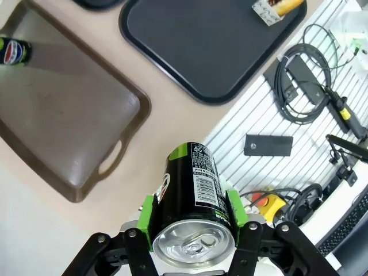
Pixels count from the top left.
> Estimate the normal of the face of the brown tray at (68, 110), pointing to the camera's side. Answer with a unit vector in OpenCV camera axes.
(0.08, 0.28, -0.96)
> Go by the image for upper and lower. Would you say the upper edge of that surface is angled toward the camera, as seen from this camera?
Yes
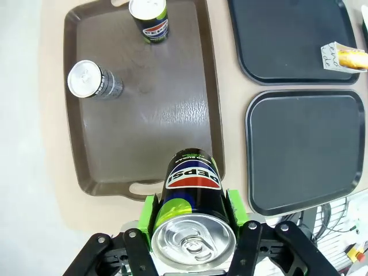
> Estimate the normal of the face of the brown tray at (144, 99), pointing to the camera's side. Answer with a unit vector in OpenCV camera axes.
(0.02, 0.14, -0.99)
